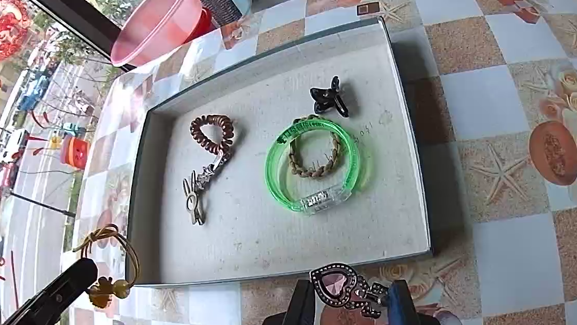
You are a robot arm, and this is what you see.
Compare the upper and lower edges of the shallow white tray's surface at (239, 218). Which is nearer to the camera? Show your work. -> Normal (right, down, forward): x=-0.46, y=-0.38, z=-0.80
Result: lower
